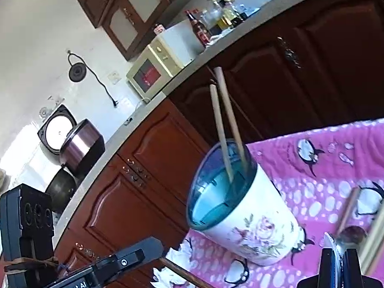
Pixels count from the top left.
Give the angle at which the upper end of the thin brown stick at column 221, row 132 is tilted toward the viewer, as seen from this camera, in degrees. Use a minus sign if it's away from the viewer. 0
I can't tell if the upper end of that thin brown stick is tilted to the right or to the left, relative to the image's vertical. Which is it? to the left
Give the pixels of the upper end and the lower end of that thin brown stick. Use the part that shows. column 212, row 82 and column 231, row 182
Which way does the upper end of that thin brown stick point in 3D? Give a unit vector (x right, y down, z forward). x=-0.23, y=-0.97, z=-0.01
